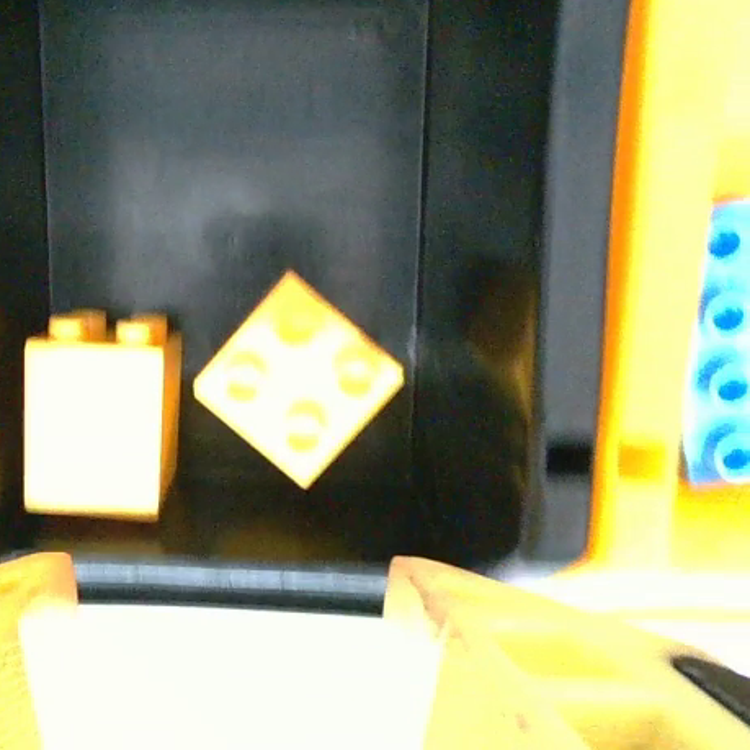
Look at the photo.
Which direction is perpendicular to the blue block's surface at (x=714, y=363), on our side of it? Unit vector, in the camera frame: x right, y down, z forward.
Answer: [0.03, 0.16, -0.99]
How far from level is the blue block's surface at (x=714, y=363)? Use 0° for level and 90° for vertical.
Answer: 7 degrees
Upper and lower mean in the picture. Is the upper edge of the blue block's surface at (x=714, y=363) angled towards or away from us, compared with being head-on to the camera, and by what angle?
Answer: 9 degrees towards
